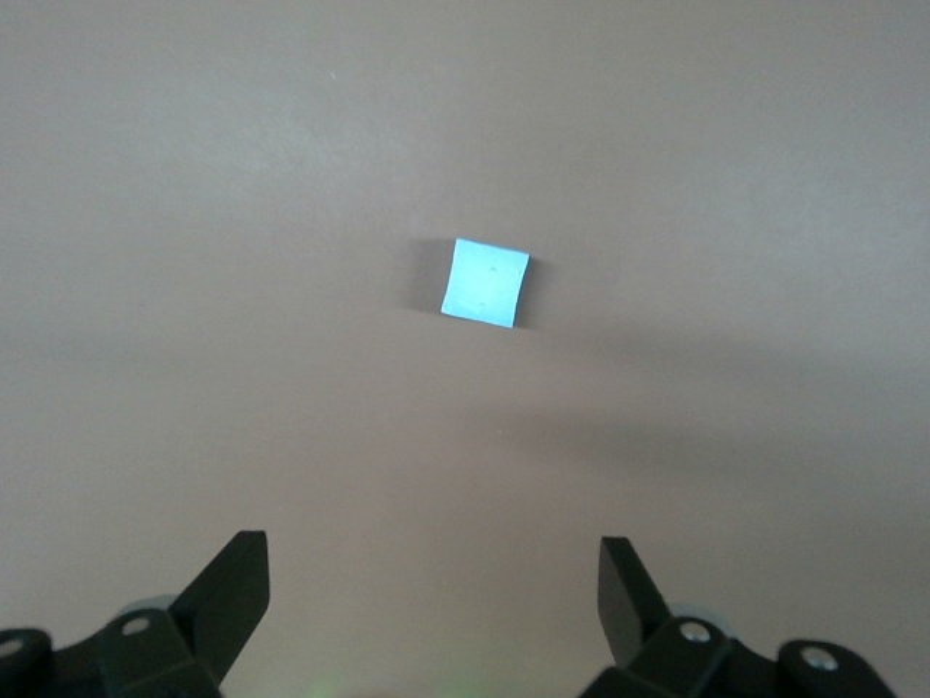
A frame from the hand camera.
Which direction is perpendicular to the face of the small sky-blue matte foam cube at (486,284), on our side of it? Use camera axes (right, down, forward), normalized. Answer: x=0.02, y=0.21, z=-0.98
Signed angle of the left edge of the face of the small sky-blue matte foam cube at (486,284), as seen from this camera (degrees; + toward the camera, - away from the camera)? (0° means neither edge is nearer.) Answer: 3
